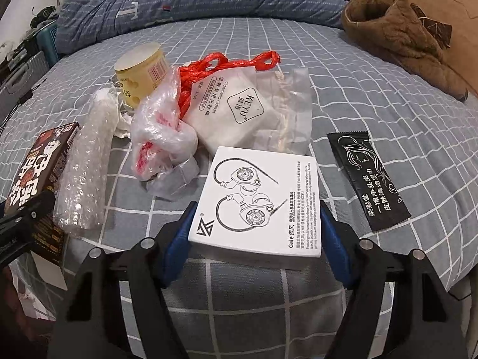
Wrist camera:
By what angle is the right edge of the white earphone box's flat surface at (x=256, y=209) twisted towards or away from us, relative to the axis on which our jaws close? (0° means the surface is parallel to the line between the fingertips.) away by 1°
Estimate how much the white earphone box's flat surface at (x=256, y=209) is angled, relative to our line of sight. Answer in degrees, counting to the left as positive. 0
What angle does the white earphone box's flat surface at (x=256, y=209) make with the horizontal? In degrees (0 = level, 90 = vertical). 3°
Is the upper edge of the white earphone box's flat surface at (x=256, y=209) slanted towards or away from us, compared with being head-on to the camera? away
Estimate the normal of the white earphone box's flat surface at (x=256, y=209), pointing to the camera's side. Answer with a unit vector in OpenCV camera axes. (-0.06, -0.58, -0.81)
